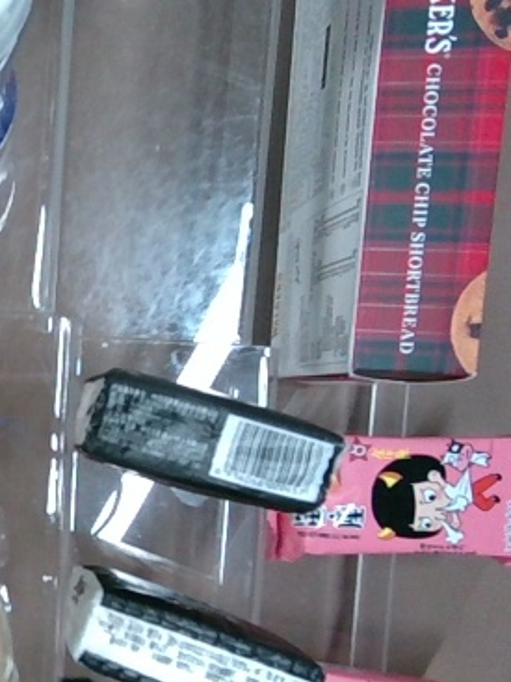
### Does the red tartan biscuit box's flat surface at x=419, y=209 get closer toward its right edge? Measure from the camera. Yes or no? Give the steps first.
Normal (right, down, forward): (0.30, -0.06, -0.95)
Result: No.

